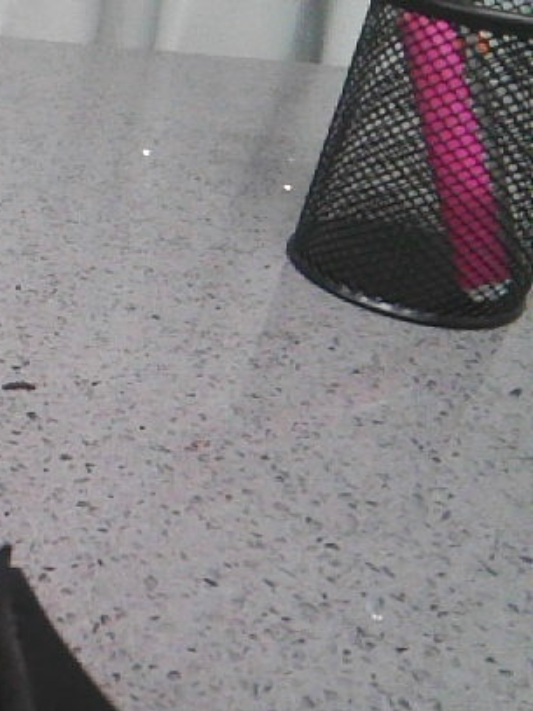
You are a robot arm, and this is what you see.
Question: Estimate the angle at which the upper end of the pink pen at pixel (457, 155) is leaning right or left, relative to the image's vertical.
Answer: 12 degrees left

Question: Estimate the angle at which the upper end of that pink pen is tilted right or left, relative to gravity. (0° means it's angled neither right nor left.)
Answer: 31 degrees left

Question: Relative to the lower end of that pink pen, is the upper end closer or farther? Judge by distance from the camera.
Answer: closer

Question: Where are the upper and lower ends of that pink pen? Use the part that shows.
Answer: (425, 5) and (487, 299)

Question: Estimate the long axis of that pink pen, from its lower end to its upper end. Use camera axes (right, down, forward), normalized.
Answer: x=-0.25, y=-0.90, z=-0.35

